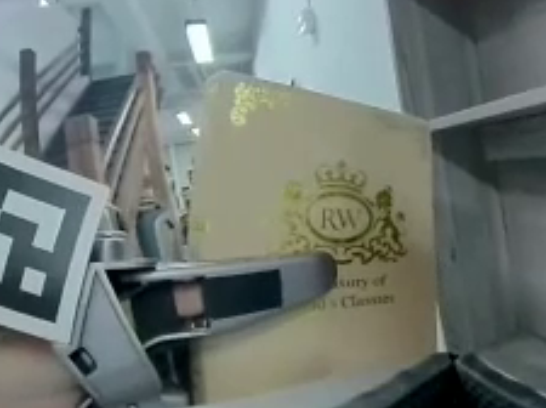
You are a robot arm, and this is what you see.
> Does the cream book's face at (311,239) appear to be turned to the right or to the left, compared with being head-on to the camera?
right
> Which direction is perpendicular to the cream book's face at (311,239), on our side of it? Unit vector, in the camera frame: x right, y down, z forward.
[0.15, -0.11, -0.98]
